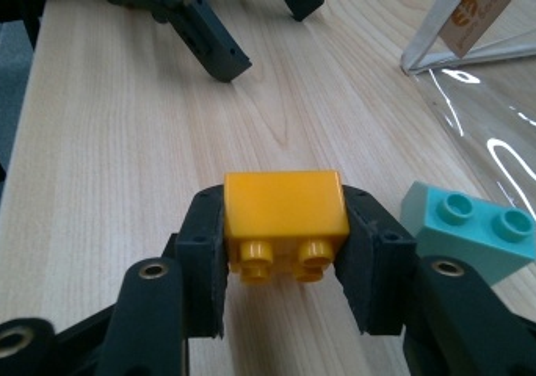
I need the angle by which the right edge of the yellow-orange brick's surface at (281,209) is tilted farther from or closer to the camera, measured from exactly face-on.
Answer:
3 degrees farther from the camera
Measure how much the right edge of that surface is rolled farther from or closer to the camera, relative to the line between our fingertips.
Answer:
2 degrees closer to the camera
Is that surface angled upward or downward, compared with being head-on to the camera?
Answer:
Upward
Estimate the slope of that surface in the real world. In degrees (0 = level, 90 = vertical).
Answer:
5 degrees
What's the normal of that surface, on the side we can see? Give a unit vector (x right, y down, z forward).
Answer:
[0.01, -0.51, -0.86]
